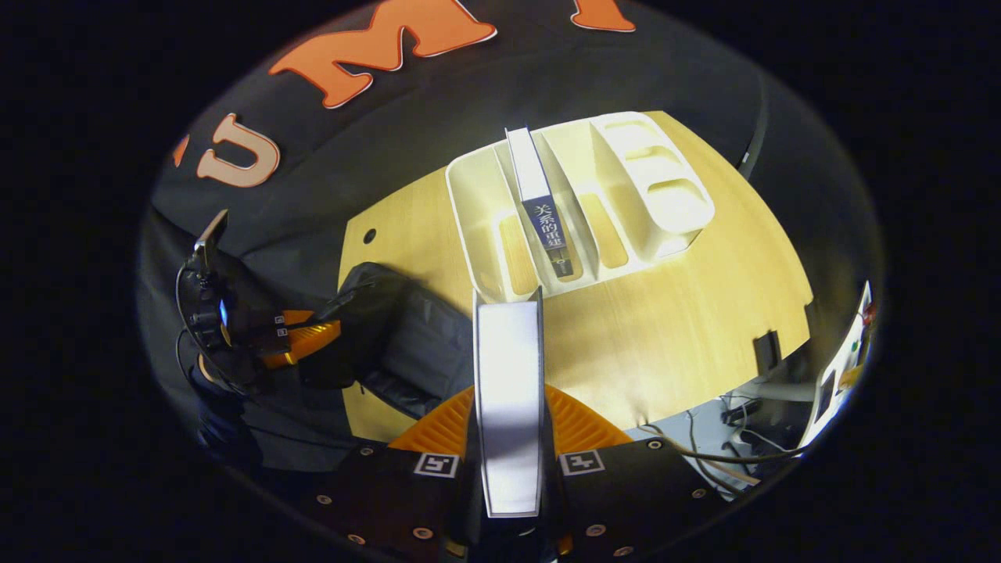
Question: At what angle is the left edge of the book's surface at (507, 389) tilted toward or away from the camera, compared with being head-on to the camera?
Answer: away by 9°

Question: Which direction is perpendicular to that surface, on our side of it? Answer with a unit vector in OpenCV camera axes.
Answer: x=-0.19, y=-0.27, z=-0.94

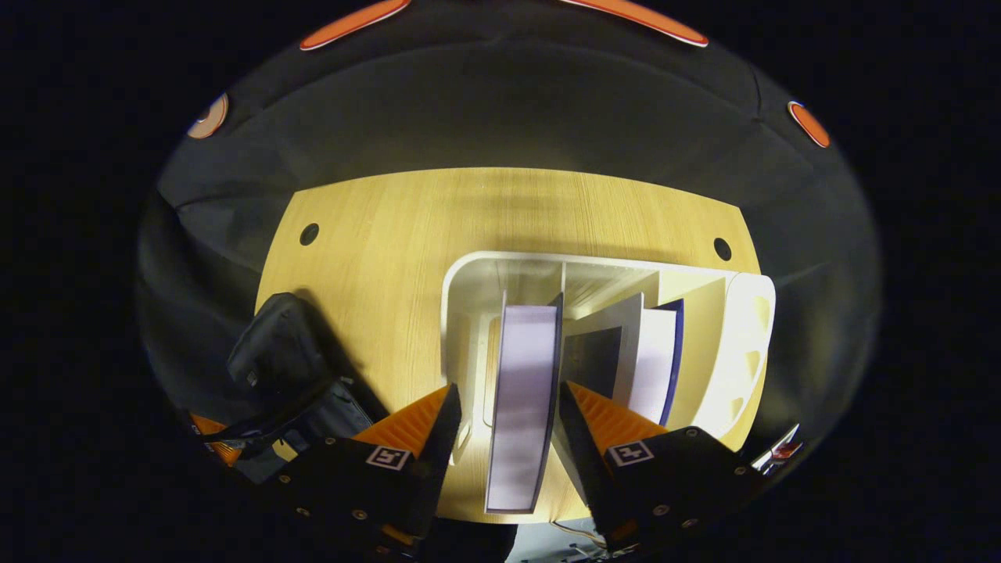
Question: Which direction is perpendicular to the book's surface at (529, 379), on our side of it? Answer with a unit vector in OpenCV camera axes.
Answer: x=0.03, y=-0.25, z=-0.97

